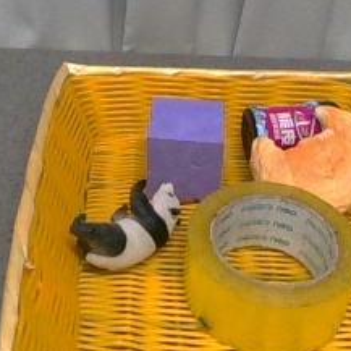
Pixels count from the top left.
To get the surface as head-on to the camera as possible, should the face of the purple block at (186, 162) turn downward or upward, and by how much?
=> Turn it upward by 37°
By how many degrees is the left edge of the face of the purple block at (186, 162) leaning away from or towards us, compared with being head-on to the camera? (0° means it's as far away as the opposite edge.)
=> Towards us by 3°
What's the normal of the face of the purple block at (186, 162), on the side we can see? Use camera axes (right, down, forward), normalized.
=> (0.03, 0.62, -0.79)
